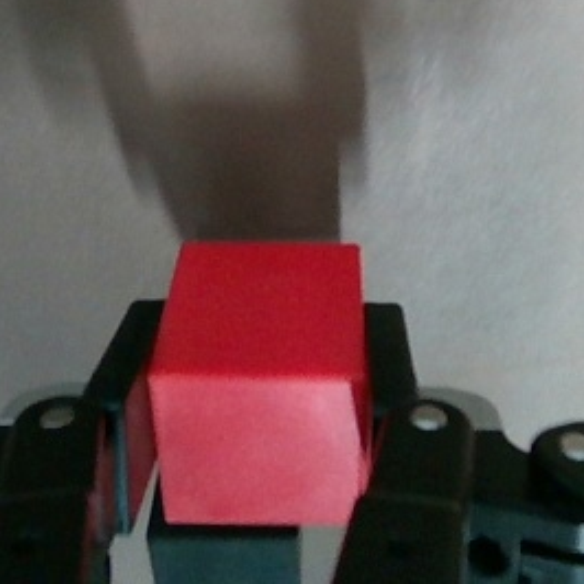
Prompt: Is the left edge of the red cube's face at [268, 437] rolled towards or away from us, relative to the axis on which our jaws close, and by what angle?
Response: away by 2°

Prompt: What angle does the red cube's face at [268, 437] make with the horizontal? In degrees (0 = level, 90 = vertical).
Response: 11°

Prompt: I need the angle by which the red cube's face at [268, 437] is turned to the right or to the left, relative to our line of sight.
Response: left by 6°

